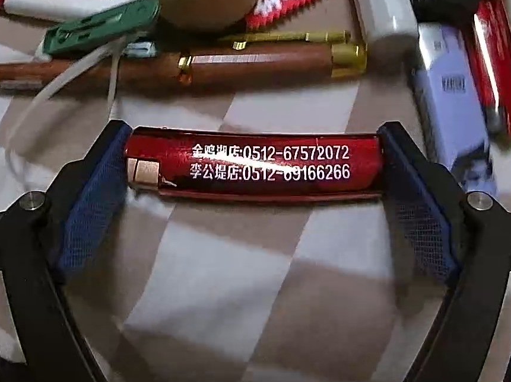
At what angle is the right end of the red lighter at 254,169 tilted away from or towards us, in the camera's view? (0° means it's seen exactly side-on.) Away by 2 degrees.
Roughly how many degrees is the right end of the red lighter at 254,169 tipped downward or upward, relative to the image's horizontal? Down by 1 degree.
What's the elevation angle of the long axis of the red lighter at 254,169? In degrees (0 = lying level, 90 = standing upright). 1 degree.
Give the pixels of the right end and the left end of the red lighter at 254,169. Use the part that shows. 384,165 and 124,162
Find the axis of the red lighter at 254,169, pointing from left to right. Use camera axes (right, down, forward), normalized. x=1.00, y=0.01, z=0.03
